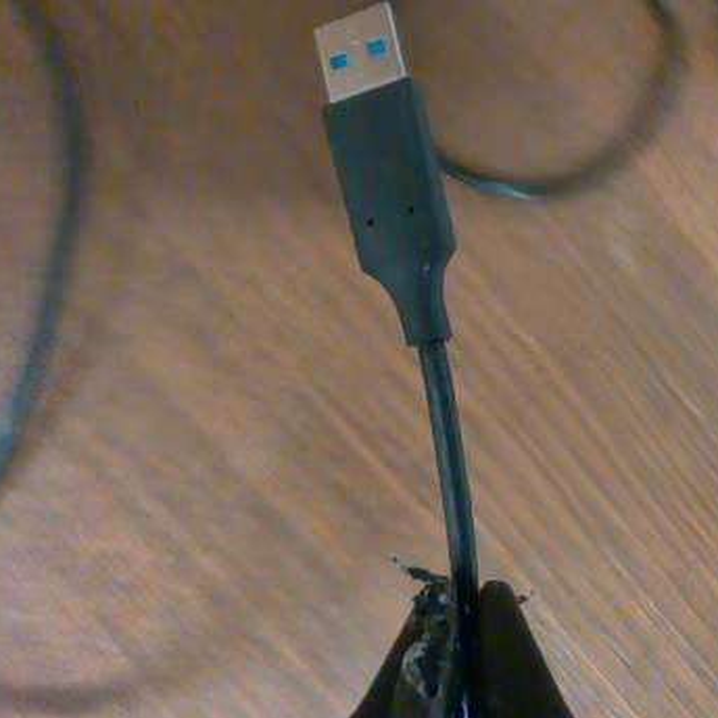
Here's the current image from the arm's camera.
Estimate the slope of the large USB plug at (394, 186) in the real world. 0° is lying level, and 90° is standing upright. 0°
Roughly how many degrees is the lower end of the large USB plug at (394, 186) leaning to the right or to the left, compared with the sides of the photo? Right by 14°
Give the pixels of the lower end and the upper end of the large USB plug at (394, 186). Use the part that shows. (432, 342) and (351, 9)
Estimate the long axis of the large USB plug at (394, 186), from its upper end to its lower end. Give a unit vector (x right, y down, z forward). x=0.23, y=0.97, z=-0.07
